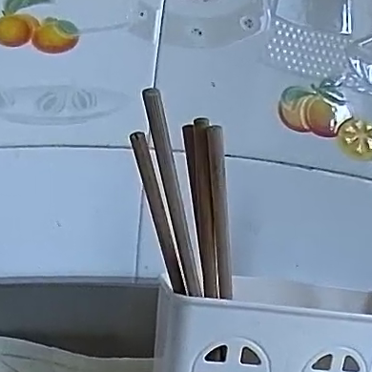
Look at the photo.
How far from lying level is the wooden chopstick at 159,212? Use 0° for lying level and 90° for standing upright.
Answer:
65°
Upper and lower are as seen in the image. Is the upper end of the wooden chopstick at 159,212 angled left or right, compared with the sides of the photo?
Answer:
left
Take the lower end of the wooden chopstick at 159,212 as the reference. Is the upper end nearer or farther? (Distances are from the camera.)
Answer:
nearer
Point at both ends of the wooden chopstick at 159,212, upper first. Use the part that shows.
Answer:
137,131 and 181,294
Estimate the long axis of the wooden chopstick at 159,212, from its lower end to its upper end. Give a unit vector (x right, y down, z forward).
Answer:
[-0.21, -0.91, -0.36]
